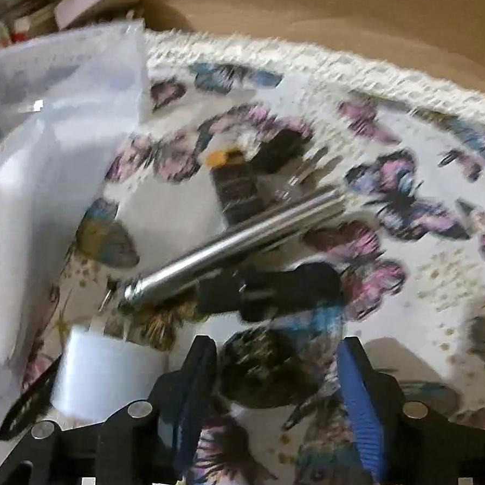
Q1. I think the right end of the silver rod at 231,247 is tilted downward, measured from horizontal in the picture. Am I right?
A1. no

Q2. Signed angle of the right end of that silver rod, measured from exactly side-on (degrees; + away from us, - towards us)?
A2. 2

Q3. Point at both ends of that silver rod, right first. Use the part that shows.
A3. 343,193 and 121,303

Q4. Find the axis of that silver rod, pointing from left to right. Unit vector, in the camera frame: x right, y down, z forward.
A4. [0.90, -0.44, 0.06]

